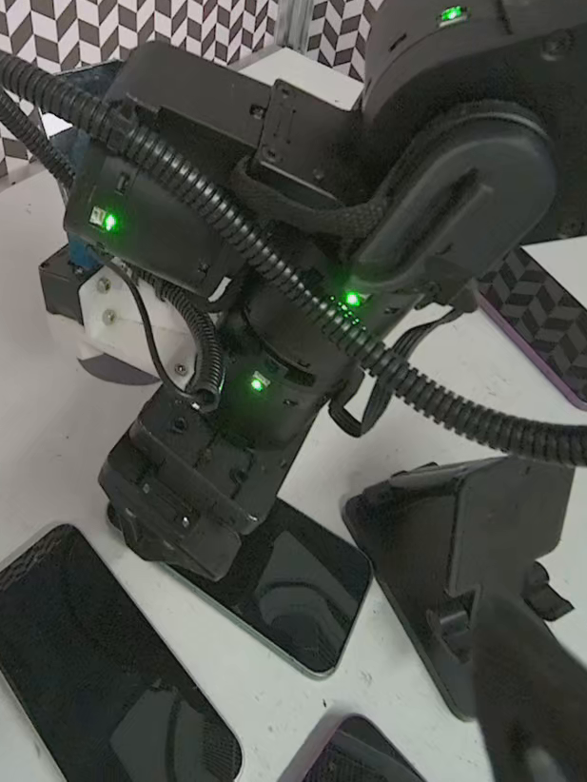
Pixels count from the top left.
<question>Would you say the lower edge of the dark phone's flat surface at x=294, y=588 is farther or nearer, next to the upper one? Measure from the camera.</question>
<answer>nearer</answer>
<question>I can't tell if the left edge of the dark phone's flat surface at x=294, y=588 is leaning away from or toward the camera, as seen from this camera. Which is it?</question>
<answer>toward</answer>
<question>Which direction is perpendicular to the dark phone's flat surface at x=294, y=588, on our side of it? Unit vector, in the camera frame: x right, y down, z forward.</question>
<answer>x=0.17, y=-0.59, z=-0.79</answer>
